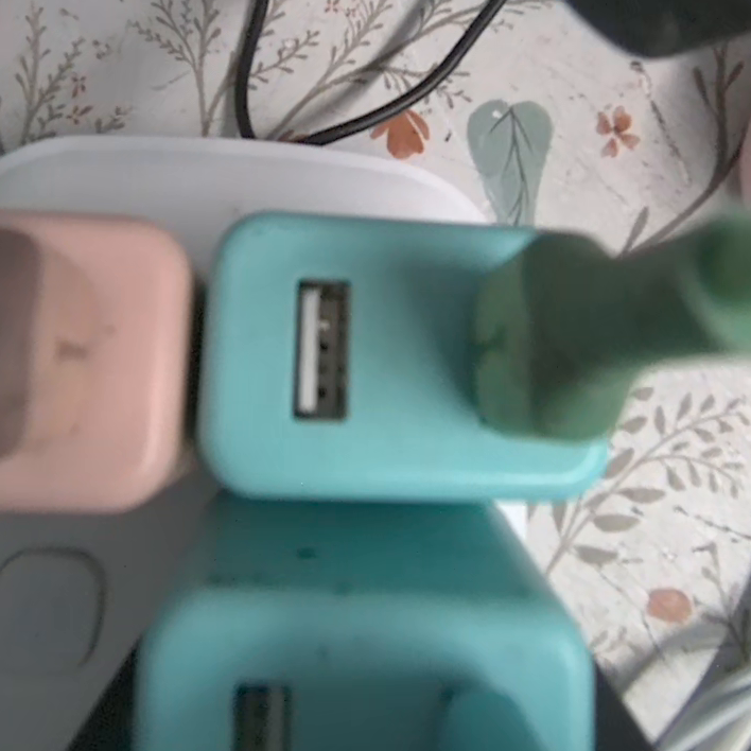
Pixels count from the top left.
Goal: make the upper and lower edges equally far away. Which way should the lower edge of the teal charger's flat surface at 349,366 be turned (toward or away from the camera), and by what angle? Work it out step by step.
Normal (right, down, forward): [0.11, -0.03, -0.99]
Result: Turn it 2° away from the camera.
